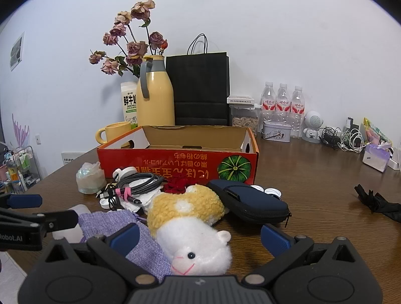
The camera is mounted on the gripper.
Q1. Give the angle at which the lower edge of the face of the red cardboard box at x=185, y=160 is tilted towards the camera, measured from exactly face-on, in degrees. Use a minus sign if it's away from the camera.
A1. -24

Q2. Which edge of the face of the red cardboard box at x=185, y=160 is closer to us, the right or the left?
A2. Right

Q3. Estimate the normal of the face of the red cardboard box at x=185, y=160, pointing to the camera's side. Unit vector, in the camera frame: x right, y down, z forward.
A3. x=-0.16, y=0.35, z=-0.92

